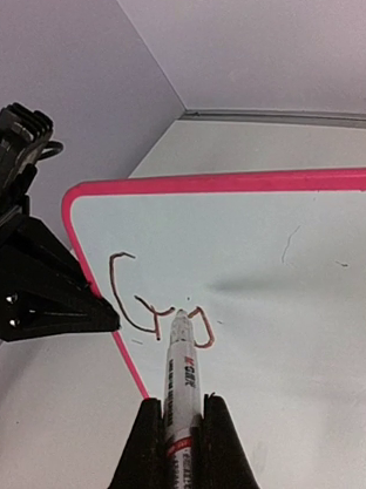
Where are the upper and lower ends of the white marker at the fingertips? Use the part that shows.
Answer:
column 183, row 310 and column 180, row 488
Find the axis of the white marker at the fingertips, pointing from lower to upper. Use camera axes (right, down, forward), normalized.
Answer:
(0.01, -0.19, 0.98)
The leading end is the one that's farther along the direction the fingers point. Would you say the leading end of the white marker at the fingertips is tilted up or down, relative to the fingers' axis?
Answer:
down
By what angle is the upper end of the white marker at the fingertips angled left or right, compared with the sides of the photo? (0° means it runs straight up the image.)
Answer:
1 degree right
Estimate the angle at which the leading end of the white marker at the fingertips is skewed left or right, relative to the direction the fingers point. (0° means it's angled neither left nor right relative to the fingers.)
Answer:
0 degrees
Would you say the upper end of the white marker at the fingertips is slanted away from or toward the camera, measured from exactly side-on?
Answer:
away from the camera
